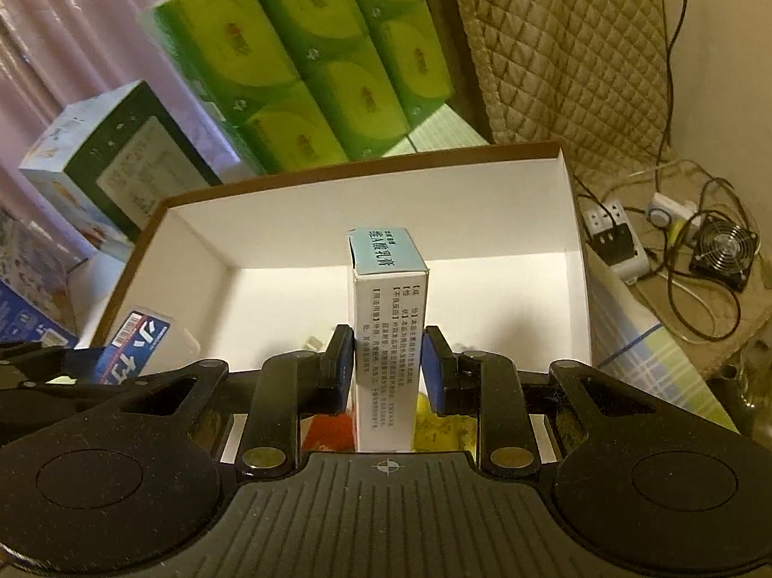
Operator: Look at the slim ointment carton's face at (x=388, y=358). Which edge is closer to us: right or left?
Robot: the left edge
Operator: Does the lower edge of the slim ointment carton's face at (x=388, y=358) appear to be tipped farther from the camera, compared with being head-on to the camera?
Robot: yes
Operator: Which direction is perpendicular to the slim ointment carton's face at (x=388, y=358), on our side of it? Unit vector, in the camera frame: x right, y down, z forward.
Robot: (0.14, 0.55, -0.82)
